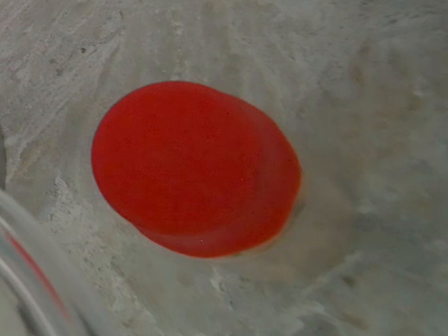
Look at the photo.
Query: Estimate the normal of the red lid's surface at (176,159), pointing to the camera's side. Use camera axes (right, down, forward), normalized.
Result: x=-0.26, y=-0.18, z=-0.95
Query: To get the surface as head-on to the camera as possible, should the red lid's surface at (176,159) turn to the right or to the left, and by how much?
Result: turn it right by 19 degrees
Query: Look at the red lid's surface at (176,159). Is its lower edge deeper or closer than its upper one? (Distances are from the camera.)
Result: closer
